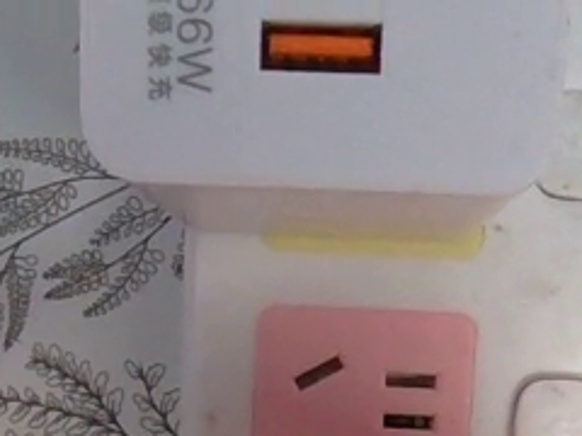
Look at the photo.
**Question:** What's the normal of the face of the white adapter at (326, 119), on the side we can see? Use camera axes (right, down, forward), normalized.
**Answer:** [-0.05, -0.08, -1.00]

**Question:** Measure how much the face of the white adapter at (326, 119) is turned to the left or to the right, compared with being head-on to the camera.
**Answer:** 1 deg to the left.

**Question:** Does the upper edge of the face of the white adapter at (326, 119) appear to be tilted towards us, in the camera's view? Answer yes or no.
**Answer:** No.

